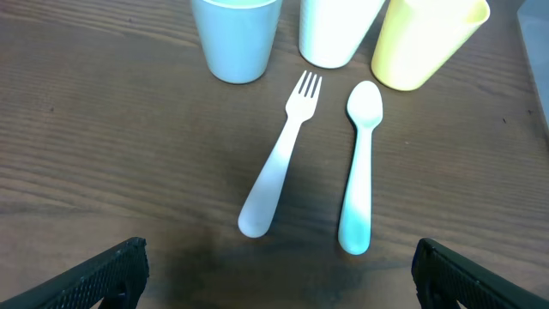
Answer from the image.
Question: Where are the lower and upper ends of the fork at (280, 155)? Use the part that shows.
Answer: (247, 236) and (314, 74)

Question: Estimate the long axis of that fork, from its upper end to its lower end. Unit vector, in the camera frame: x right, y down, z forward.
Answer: [-0.33, 0.78, -0.54]

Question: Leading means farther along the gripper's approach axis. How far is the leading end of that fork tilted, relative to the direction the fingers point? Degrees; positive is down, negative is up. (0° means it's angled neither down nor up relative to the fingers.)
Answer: -29

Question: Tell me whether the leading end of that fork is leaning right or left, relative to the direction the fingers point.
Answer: right

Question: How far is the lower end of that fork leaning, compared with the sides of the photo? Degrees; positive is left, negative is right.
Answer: 22

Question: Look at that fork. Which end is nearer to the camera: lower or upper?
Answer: the lower end

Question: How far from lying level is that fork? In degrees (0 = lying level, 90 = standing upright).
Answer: 1 degree

